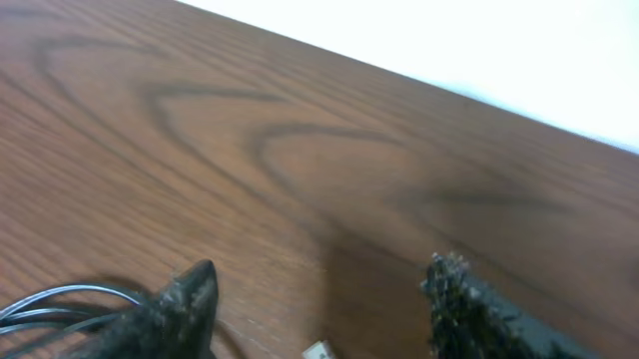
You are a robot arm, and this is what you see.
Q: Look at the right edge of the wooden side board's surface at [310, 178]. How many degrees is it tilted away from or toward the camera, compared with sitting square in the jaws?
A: 0 degrees
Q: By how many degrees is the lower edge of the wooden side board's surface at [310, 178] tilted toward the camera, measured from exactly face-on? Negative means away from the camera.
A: 29
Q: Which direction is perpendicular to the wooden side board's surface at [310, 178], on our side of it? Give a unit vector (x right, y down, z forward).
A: [0.01, -0.49, -0.87]
